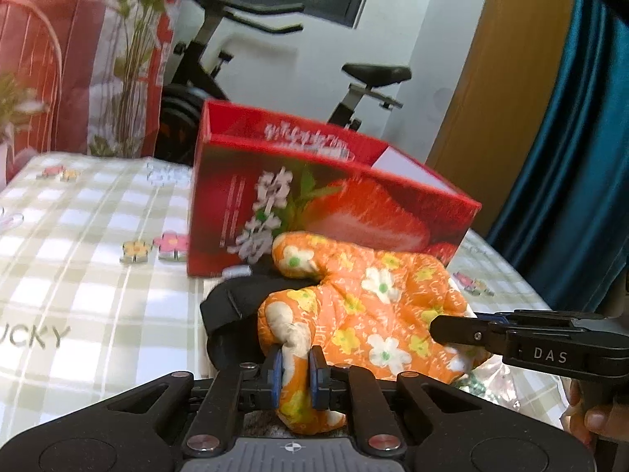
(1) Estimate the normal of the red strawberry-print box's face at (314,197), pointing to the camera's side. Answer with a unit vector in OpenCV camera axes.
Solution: [0.29, 0.52, -0.80]
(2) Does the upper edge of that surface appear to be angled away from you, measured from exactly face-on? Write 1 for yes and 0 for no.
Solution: 0
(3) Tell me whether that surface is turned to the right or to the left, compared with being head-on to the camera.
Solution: To the right
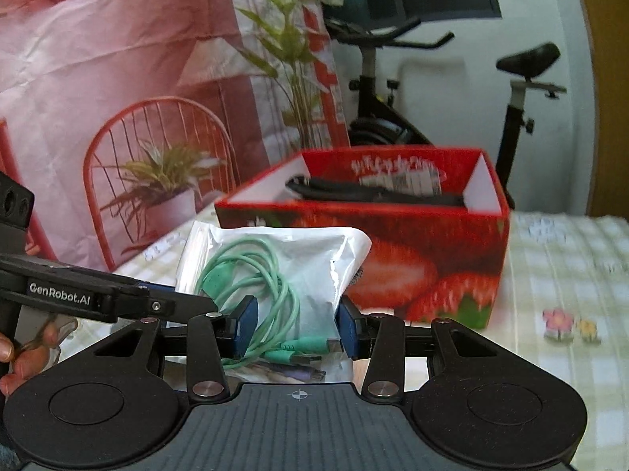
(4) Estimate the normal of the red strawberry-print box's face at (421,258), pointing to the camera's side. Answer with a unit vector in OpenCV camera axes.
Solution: [-0.42, 0.48, -0.77]
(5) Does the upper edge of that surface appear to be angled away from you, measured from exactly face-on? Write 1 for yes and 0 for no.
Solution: 0
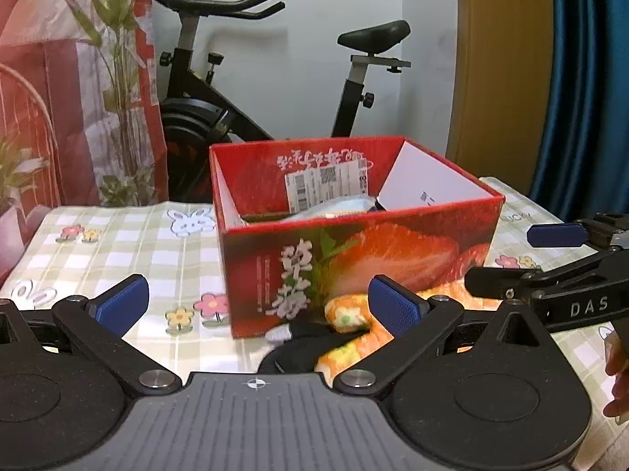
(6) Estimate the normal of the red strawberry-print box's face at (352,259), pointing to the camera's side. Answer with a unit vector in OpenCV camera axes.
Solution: [0.29, 0.51, -0.81]
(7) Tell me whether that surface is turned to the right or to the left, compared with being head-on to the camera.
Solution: To the right
